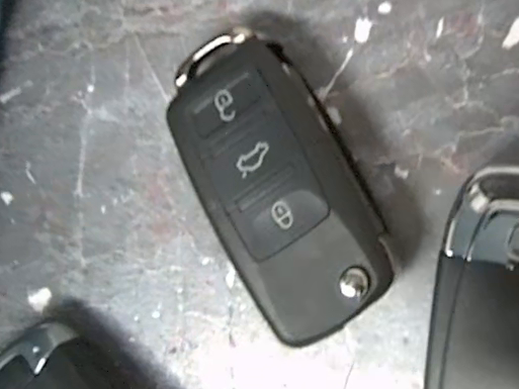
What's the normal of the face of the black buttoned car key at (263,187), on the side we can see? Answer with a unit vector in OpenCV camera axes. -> x=-0.43, y=0.04, z=-0.90
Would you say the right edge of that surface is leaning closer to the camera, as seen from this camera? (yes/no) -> Yes
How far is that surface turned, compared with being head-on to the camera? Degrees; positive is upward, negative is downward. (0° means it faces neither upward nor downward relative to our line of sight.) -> -2
